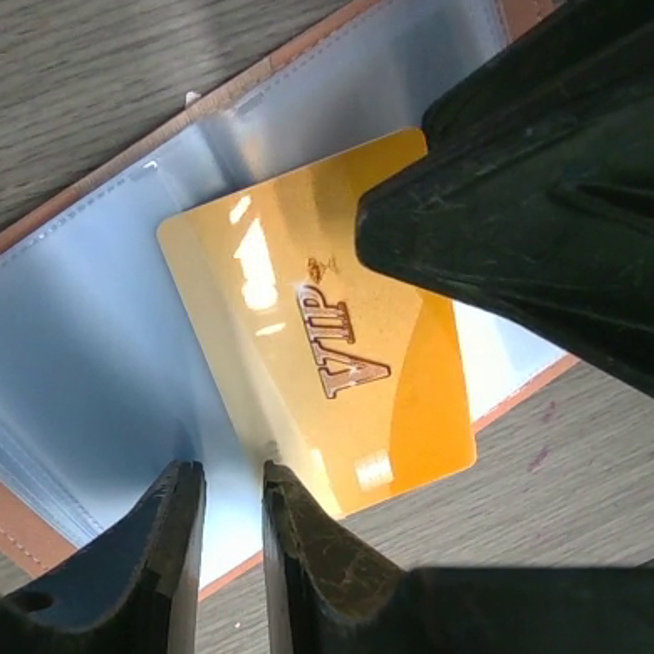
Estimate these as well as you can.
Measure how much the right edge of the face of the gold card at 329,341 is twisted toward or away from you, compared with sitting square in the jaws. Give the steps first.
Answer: Normal (right, down, forward): x=0.31, y=0.35, z=-0.88
Line between the fingertips: x=0.99, y=0.01, z=0.14
Result: Away from me by 11 deg
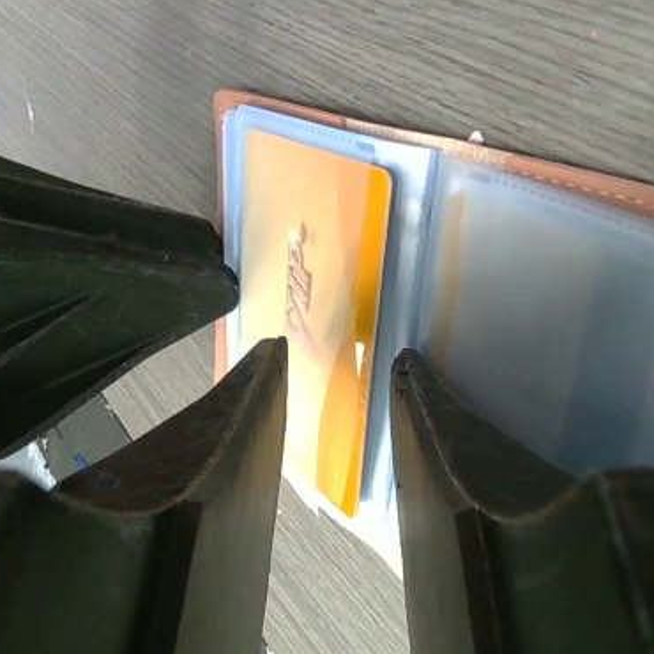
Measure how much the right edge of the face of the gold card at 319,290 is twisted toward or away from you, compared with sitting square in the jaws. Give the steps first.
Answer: Normal (right, down, forward): x=-0.77, y=0.21, z=-0.61
Line between the fingertips: x=1.00, y=0.01, z=-0.03
Result: Toward me by 48 deg
